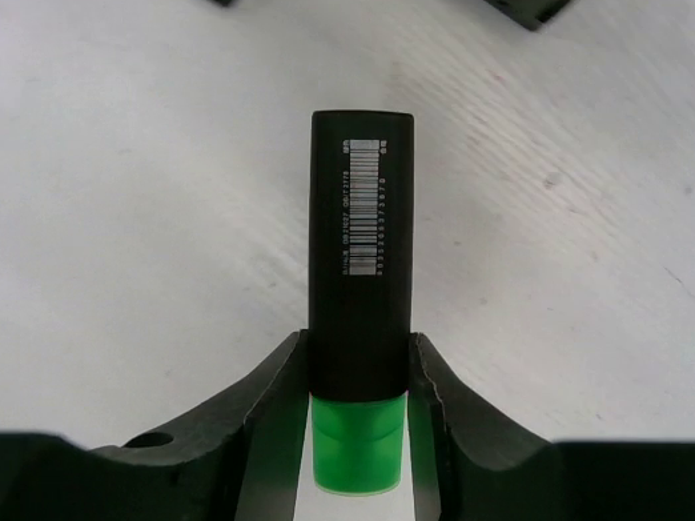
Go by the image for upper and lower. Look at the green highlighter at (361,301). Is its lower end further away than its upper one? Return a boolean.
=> True
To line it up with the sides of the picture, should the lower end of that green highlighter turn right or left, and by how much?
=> Turn it right by 4°
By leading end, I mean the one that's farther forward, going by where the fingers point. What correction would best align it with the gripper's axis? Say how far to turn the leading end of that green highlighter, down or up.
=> Turn it down by 56°
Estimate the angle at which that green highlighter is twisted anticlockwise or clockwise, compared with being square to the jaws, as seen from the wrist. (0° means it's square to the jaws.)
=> Clockwise by 5°
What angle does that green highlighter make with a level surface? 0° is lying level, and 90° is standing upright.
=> 1°
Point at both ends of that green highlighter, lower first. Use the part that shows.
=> (348,495) and (374,111)
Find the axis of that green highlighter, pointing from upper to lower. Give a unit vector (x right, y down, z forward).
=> x=-0.06, y=0.97, z=0.25
